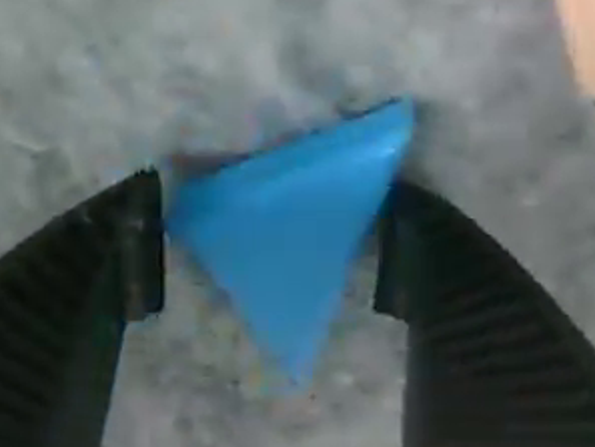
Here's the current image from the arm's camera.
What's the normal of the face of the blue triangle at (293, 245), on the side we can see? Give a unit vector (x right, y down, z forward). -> (-0.07, 0.68, -0.73)
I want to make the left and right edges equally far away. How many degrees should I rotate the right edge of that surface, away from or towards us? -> Turn it 6 degrees away from us.
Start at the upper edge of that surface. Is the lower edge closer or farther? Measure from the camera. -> Farther.
